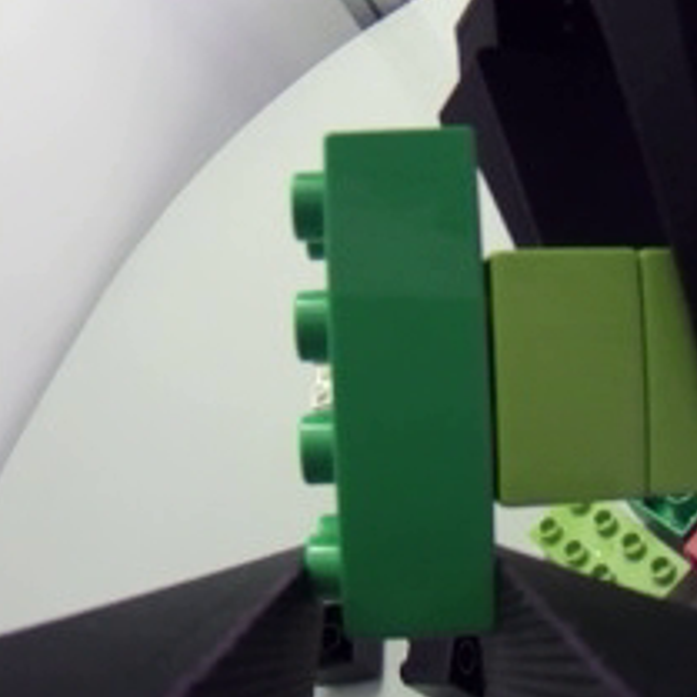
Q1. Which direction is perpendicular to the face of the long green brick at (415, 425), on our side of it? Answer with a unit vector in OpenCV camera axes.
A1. (-0.14, 0.06, -0.99)

